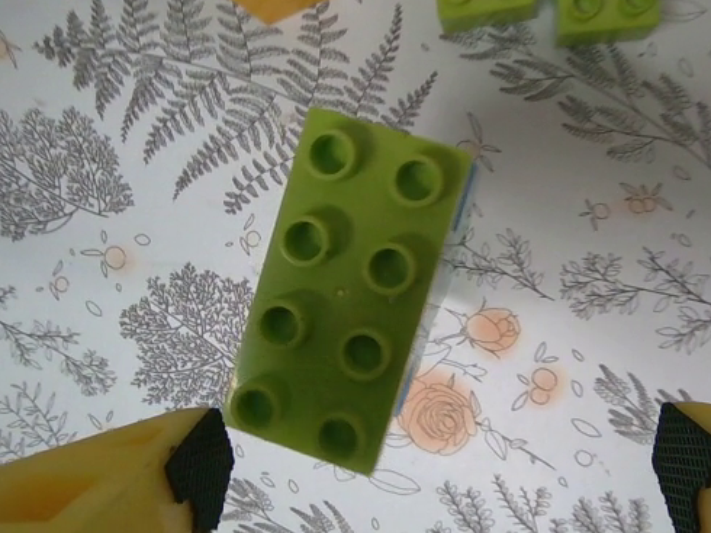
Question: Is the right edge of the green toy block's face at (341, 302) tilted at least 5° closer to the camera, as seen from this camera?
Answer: yes

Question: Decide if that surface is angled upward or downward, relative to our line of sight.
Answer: down

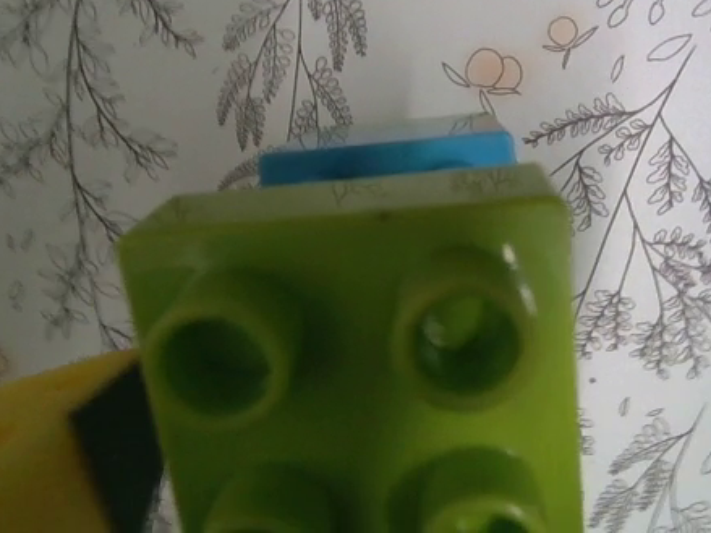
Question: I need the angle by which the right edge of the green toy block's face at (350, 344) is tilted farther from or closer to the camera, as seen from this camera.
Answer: closer by 8°

